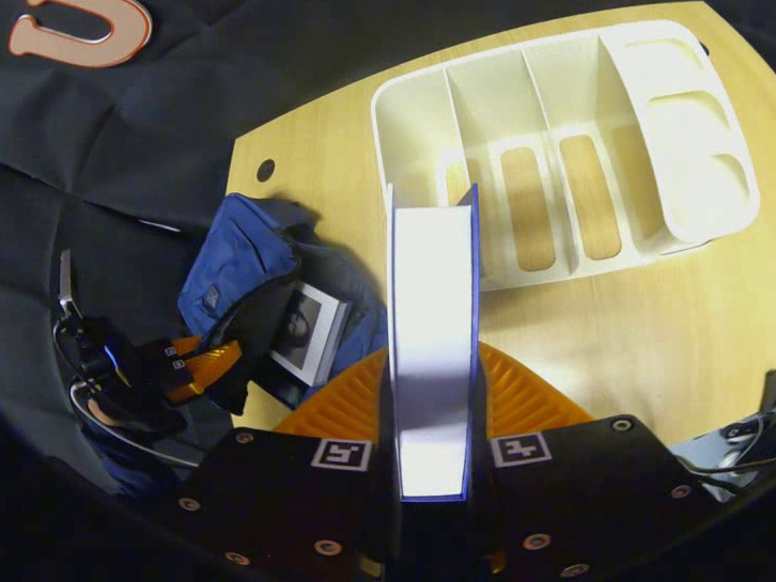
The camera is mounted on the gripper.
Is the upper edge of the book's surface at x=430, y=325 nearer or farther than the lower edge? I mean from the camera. Nearer
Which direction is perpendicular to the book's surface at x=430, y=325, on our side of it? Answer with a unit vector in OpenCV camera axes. x=-0.19, y=0.07, z=-0.98
